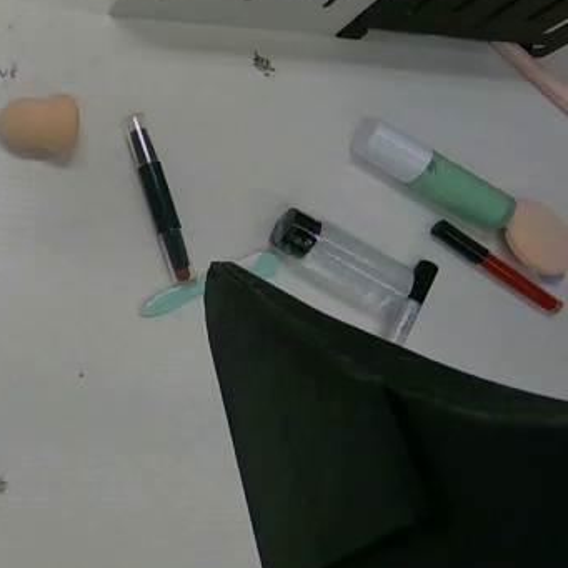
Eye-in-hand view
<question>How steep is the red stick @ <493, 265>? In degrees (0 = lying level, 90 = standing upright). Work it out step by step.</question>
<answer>Ends: left <434, 224>; right <558, 311>
Axis, right to left (right, down, forward): x=-0.76, y=-0.56, z=-0.33
Up: x=0.48, y=-0.17, z=-0.86
Result: 1 degree.</answer>
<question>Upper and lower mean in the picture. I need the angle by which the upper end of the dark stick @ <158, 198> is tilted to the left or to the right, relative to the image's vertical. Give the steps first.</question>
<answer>Ends: upper <132, 115>; lower <184, 281>
Result: 18 degrees to the left.</answer>
